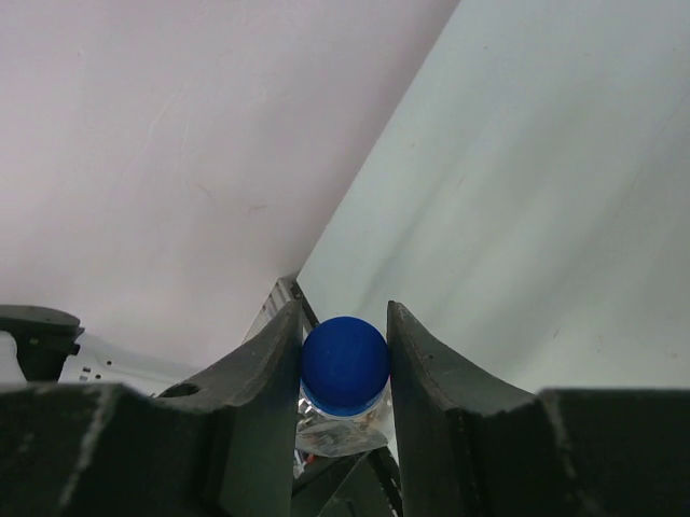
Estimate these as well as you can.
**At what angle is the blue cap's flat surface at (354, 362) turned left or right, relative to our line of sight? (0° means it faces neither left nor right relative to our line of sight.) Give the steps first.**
Normal (right, down, forward): [0.00, -0.54, -0.84]
Result: 1 degree right

